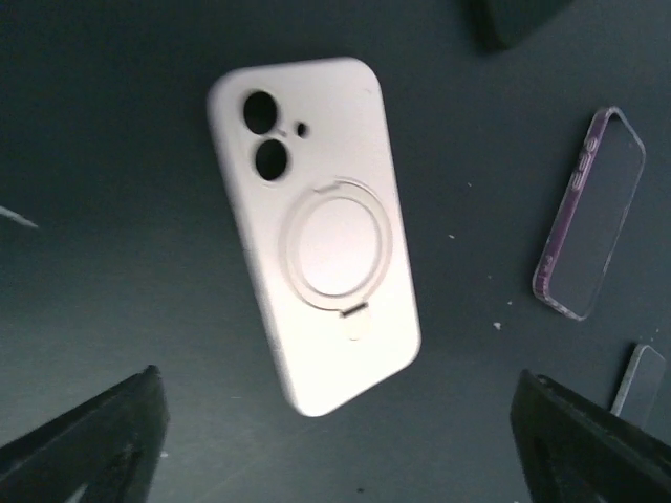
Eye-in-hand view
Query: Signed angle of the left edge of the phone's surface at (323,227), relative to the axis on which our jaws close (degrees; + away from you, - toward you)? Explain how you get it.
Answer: Normal (right, down, forward): (0.54, 0.14, -0.83)
Line between the fingertips: (1.00, 0.00, -0.02)
Result: -33
